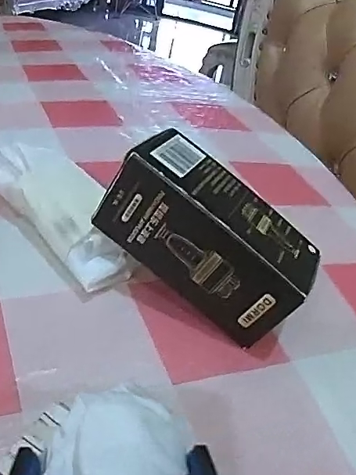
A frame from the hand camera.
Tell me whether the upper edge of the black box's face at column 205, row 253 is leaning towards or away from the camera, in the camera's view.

Towards the camera.

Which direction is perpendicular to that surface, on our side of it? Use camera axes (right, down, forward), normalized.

(-0.37, 0.43, -0.83)

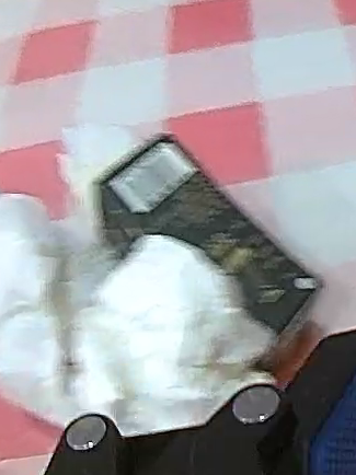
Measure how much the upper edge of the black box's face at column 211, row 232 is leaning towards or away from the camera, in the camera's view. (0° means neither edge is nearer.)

28° away from the camera.

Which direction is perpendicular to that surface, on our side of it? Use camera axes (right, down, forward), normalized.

(-0.01, -0.46, -0.89)

